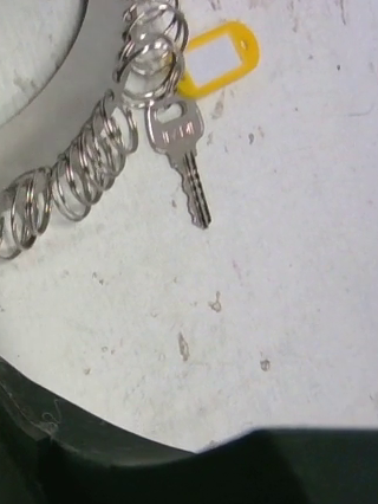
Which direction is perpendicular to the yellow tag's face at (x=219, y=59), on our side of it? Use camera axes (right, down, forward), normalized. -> (0.73, -0.07, -0.68)
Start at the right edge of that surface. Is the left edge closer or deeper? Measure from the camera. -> Closer.
